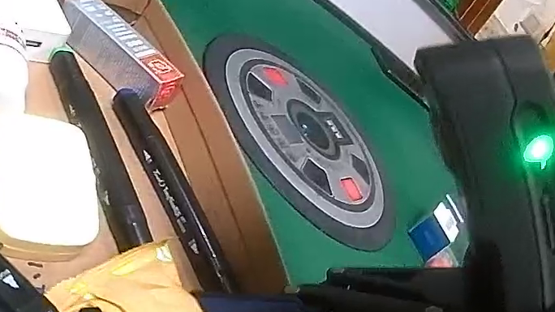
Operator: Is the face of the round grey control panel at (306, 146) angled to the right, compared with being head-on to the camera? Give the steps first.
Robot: Normal (right, down, forward): [0.64, -0.60, -0.47]
Result: yes
